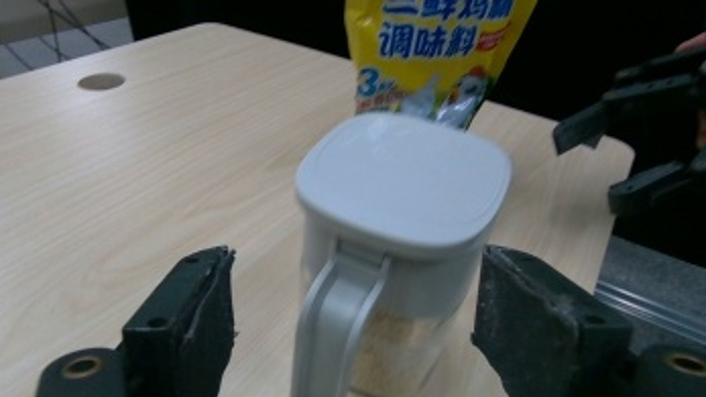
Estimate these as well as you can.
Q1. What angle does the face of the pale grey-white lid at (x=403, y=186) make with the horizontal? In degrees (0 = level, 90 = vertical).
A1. 3°

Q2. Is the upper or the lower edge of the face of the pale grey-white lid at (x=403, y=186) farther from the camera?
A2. Upper

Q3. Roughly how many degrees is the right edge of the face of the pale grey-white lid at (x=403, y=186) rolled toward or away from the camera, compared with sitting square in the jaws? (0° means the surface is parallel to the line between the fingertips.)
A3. 4° away

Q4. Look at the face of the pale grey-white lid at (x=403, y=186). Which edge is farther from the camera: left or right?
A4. Right

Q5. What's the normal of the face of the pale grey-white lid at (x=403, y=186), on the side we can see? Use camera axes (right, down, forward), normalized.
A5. x=0.11, y=-0.78, z=-0.61

